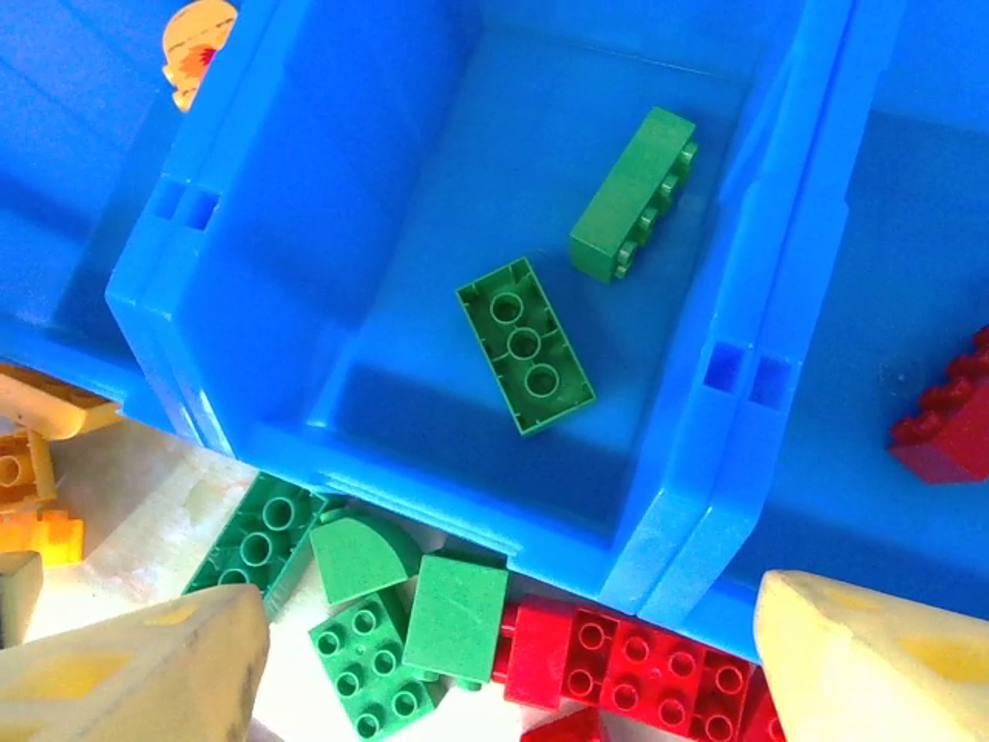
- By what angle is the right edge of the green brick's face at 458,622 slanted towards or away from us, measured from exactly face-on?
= 11 deg towards
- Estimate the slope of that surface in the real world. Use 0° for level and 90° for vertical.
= 2 deg
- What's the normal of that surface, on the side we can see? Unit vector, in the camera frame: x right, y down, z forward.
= [-0.13, -0.21, -0.97]
